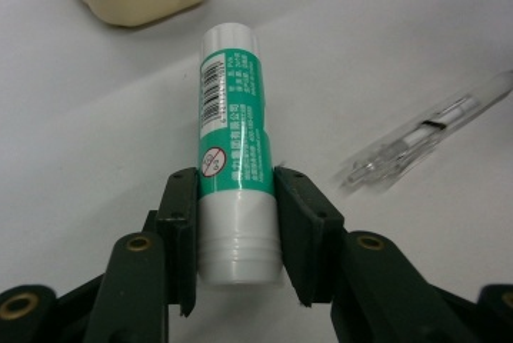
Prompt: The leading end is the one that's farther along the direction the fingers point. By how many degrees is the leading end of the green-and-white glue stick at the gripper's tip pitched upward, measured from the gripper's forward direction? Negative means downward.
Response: 49

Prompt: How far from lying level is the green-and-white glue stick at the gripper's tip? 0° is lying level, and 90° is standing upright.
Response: 6 degrees.

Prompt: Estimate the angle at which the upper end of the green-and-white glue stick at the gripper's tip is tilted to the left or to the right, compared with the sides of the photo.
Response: Left by 1 degree.

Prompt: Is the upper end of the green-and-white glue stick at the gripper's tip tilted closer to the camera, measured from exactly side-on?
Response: No.

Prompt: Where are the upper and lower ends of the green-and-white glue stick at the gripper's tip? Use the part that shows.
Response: (230, 23) and (235, 284)

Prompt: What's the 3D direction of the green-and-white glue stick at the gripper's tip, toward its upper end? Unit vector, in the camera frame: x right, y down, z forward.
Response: x=-0.05, y=-0.92, z=0.40

